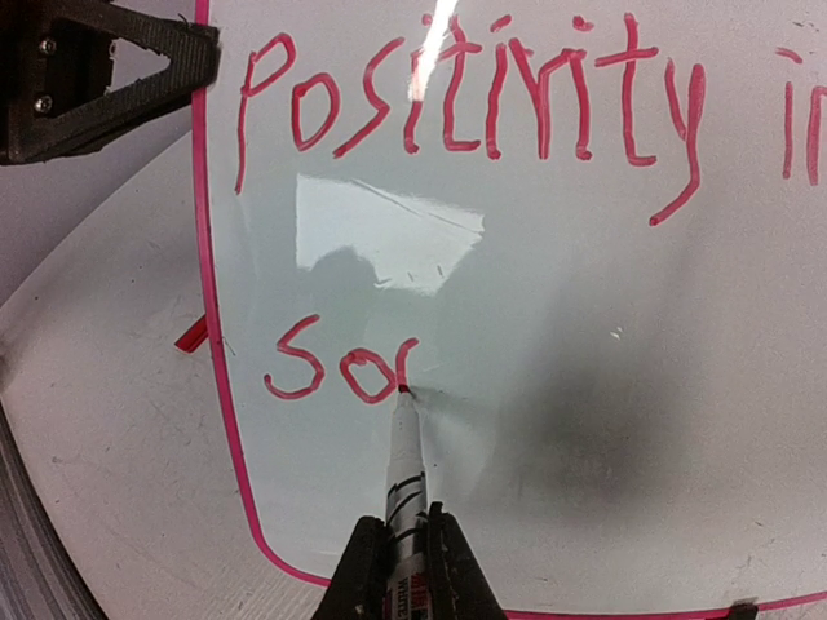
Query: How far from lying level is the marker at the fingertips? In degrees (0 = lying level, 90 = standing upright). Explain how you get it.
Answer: Ends: upper (x=404, y=385); lower (x=410, y=619)
Axis, lower to upper (right, down, forward): [-0.03, -0.33, 0.94]
Up: [-0.16, -0.61, -0.78]
Result: 32°
